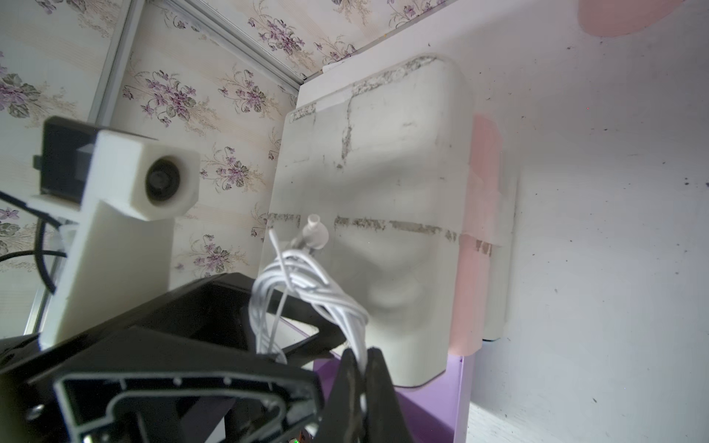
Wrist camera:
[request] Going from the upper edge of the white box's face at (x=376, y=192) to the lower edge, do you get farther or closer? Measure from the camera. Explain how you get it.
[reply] Normal (right, down, forward): x=-0.67, y=-0.16, z=-0.72
Result: Closer
